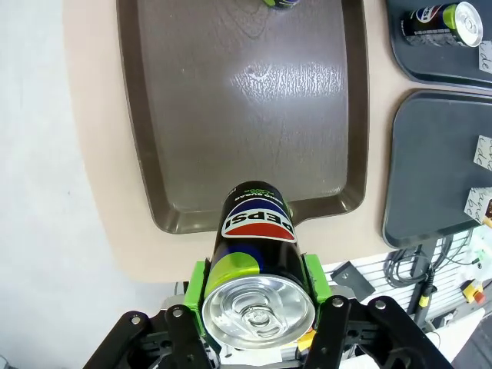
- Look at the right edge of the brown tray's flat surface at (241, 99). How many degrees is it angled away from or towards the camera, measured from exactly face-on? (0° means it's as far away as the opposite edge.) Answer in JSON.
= {"direction": "away", "degrees": 3}
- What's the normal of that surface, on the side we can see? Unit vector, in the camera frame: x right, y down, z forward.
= [0.07, 0.38, -0.92]
